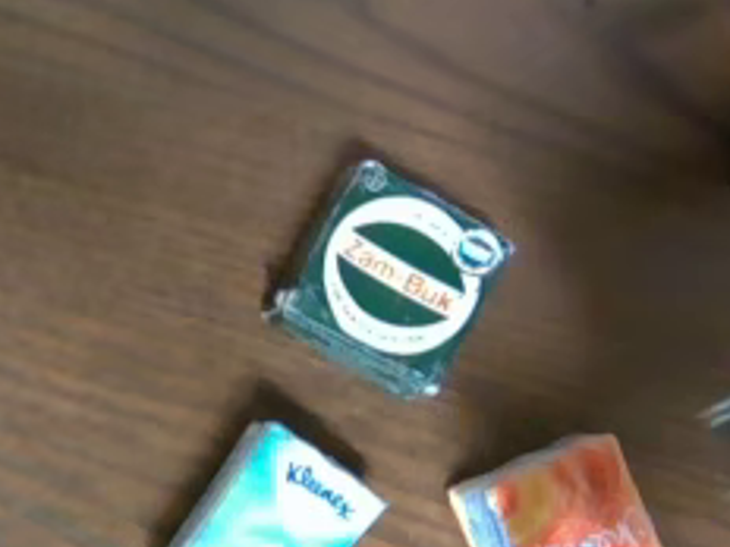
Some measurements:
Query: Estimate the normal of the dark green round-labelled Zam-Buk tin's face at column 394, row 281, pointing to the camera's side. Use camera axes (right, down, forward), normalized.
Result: x=0.38, y=-0.21, z=-0.90
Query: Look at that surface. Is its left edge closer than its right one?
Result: Yes.
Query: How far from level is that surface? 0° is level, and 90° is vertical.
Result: 1°.
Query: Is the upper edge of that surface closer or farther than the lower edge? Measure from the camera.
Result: Farther.
